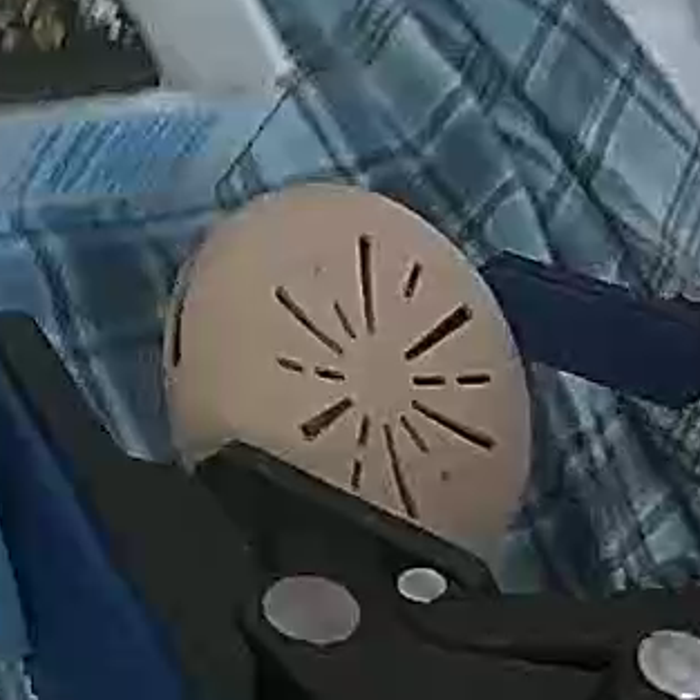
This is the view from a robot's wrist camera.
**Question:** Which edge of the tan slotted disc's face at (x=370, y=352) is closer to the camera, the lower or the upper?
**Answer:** Lower

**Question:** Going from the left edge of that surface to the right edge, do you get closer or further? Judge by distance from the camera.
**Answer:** Further

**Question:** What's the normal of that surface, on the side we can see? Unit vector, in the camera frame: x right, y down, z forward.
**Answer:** (0.57, -0.39, -0.72)

